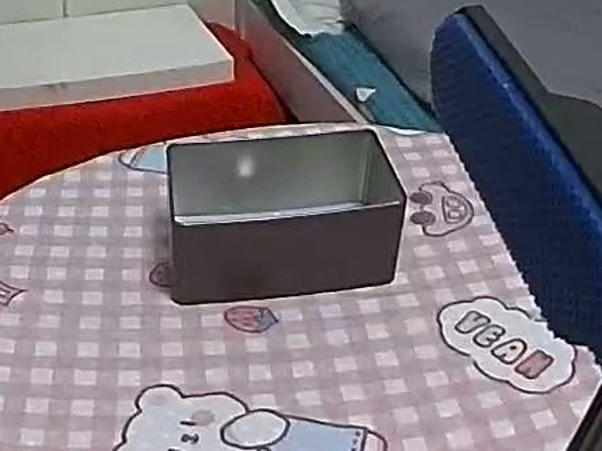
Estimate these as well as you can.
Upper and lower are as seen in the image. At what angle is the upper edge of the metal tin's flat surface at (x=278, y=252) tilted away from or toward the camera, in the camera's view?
toward by 39°
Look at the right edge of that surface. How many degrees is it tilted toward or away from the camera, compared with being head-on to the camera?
away by 12°
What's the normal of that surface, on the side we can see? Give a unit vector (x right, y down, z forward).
(0.19, 0.60, -0.78)
